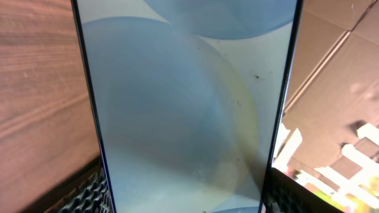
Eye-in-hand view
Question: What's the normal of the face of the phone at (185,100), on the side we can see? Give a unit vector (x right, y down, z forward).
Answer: [-0.01, 0.34, -0.94]

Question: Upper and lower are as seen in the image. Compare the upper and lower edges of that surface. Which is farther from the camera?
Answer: Lower

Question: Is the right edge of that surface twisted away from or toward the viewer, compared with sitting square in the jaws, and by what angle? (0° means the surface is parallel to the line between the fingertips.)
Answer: 0 degrees

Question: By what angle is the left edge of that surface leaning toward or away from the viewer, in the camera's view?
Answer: 2 degrees away

